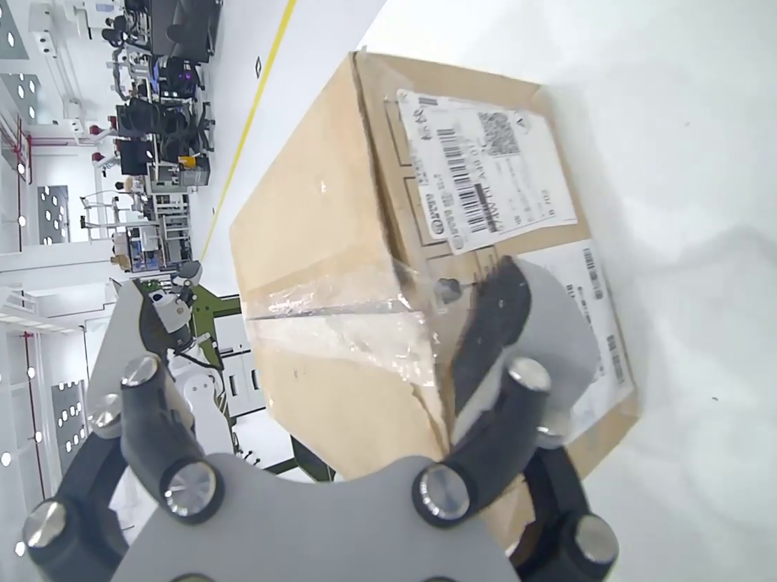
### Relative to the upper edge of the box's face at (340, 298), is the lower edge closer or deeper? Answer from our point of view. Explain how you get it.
Normal (right, down, forward): x=-0.76, y=0.22, z=-0.60
Result: deeper

